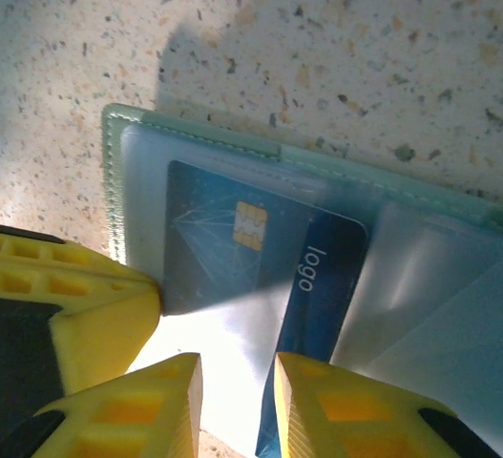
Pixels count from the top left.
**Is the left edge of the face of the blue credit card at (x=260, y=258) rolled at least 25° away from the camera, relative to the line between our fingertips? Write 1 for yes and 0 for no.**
1

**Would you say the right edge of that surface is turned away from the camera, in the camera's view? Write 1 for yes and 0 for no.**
0

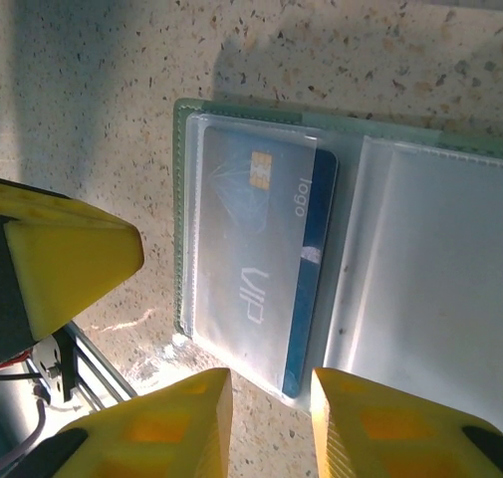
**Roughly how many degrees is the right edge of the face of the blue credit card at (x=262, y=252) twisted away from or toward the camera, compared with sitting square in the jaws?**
toward the camera by 41°

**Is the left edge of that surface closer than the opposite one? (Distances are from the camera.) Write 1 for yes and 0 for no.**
0

